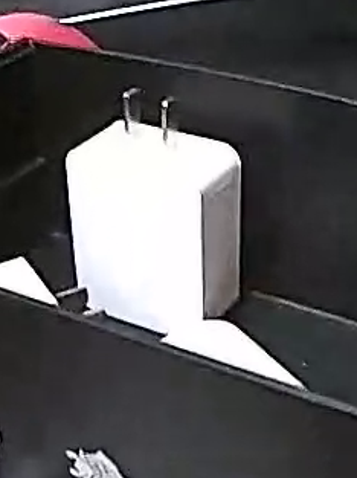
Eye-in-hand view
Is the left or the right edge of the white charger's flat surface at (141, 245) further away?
left
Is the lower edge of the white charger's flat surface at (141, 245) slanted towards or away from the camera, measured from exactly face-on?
away
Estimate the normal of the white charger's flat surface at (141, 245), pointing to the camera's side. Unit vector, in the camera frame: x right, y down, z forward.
(-0.51, 0.44, -0.74)
